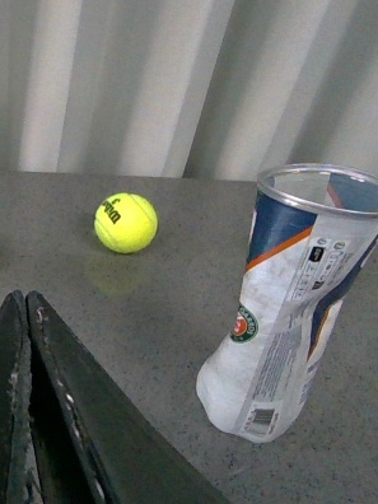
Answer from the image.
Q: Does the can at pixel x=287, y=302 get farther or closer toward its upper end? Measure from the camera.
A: closer
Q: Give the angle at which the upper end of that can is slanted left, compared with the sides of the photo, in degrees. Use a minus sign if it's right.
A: -19
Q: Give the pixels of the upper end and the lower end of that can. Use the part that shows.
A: x=333, y=164 and x=240, y=439
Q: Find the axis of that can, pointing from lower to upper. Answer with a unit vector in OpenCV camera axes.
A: [0.17, -0.83, -0.53]
